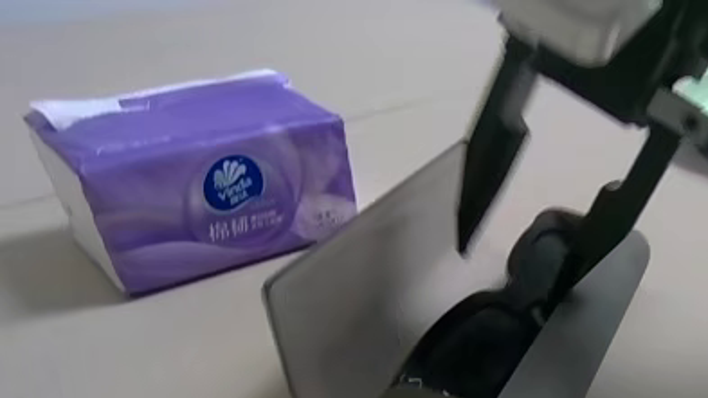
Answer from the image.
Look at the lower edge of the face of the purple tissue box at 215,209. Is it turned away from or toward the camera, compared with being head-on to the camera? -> away from the camera
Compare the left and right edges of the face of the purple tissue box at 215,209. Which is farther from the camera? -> the right edge
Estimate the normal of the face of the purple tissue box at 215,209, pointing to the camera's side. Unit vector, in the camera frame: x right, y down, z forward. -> x=0.48, y=0.25, z=-0.84
